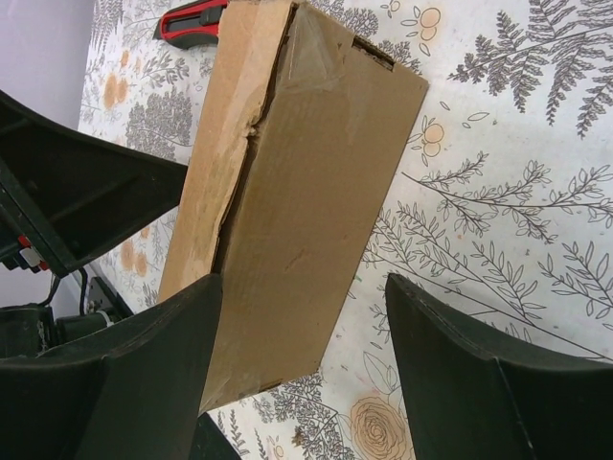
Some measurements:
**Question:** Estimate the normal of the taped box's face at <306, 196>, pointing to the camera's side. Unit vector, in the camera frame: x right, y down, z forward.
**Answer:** x=0.66, y=0.43, z=-0.62

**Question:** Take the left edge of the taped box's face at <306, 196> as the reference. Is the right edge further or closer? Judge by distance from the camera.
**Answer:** Further

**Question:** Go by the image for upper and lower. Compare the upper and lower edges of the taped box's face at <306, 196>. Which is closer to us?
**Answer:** Upper

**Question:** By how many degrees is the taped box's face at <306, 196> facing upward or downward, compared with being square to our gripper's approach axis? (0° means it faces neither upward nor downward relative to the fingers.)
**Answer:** 15° up

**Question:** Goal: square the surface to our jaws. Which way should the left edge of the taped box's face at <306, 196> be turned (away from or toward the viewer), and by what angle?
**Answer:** Turn it 42° away from the viewer

